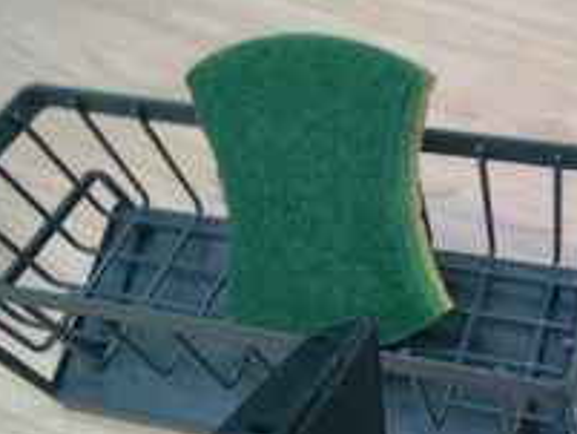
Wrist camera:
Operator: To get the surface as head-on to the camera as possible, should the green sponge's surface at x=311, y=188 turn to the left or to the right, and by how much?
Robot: Turn it to the right by 28 degrees.
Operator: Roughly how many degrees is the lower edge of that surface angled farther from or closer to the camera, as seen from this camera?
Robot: Farther from the camera by 2 degrees.
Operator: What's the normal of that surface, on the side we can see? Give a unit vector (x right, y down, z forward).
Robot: [-0.50, 0.08, -0.87]
